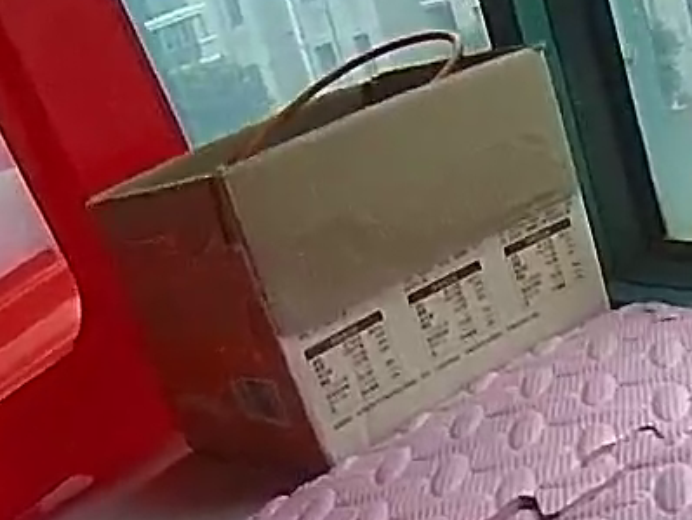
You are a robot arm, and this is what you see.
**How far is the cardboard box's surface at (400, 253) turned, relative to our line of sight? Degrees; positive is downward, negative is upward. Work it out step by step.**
Normal (right, down, forward): (0.51, 0.00, -0.86)
Result: 0

